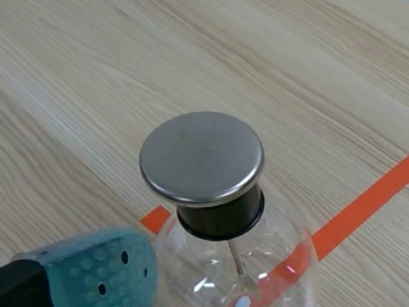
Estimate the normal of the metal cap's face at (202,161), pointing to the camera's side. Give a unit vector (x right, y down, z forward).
(-0.18, -0.65, -0.73)
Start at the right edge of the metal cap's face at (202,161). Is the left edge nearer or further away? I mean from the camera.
Further away.
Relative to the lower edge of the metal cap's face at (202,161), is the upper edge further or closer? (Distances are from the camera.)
Further.
